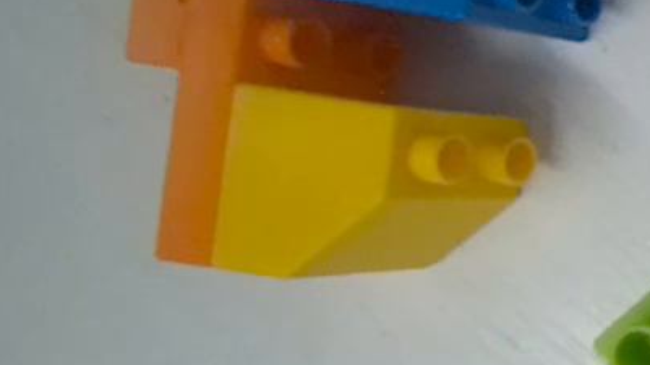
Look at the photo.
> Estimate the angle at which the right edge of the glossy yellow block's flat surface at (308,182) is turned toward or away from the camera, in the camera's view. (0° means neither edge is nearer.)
43° toward the camera
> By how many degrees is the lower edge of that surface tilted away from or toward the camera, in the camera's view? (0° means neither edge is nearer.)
1° away from the camera
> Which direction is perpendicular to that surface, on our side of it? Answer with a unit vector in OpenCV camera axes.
[-0.67, 0.02, -0.74]
